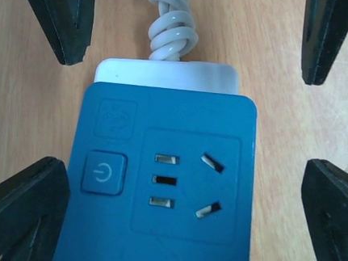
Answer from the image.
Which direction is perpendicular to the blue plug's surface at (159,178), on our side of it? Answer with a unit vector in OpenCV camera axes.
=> (-0.09, -0.13, -0.99)
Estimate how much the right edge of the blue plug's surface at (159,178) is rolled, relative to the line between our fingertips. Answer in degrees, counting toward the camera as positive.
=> 3
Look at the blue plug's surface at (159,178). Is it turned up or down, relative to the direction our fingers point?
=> up
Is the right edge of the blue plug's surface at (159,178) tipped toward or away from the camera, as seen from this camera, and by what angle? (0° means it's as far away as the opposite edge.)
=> 8 degrees toward
